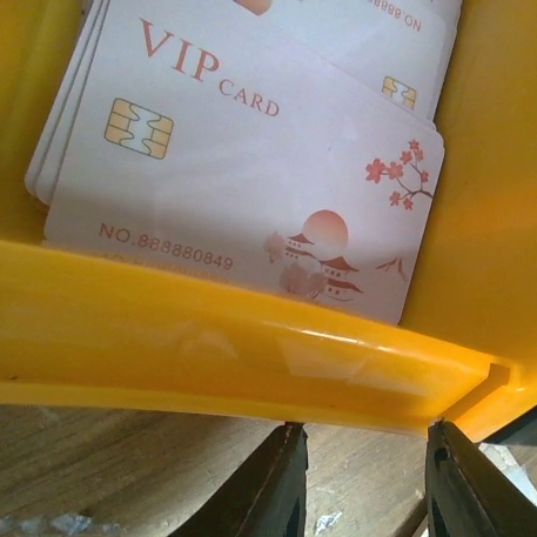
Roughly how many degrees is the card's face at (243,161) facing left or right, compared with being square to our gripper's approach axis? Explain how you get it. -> Normal (right, down, forward): (0.32, -0.01, -0.95)
Fingers: (0.18, -0.39, 0.90)
Result: 33 deg right
